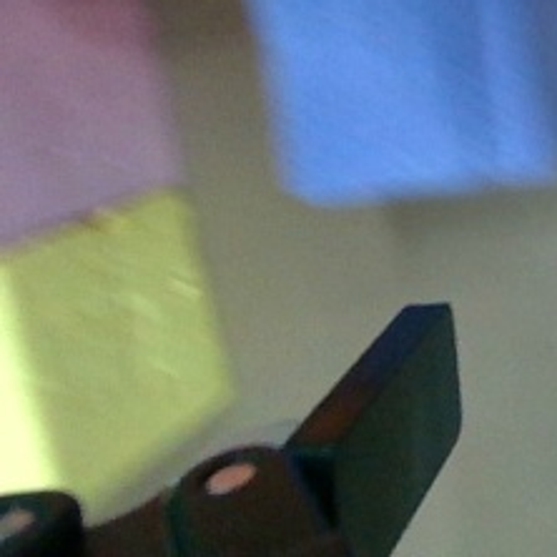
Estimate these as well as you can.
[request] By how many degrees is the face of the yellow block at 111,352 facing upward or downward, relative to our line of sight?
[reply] 5 degrees up.
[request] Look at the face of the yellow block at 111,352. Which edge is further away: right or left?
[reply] Right.
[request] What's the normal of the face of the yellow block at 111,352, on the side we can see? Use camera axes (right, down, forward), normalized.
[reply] [0.81, -0.09, -0.58]
